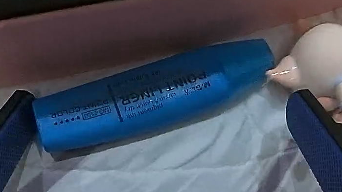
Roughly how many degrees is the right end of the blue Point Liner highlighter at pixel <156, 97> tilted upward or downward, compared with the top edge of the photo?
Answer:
Upward by 18 deg
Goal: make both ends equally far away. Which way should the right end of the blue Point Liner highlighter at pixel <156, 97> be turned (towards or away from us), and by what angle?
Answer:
Turn it towards us by 16 deg
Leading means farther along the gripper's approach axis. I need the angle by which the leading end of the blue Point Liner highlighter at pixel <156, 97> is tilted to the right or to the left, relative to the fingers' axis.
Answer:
To the right by 68 deg
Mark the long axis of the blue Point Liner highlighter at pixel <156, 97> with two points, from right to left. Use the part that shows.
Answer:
<272, 53> and <37, 130>
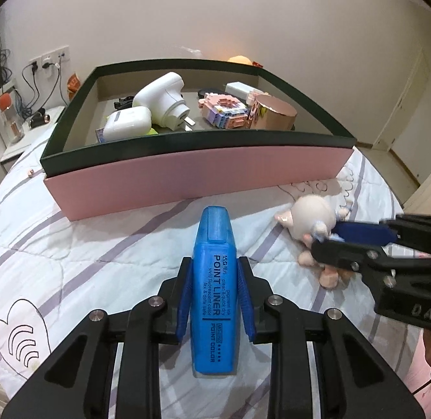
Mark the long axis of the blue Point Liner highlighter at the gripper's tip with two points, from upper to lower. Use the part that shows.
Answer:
<215, 206> and <214, 374>
